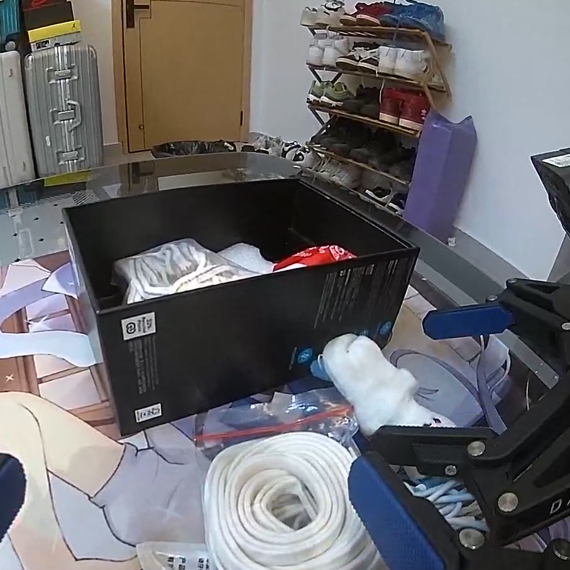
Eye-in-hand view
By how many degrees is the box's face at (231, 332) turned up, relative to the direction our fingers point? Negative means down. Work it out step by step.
Normal (right, down, forward): x=0.55, y=0.50, z=-0.67
Fingers: x=-0.25, y=-0.12, z=0.96
Result: -25
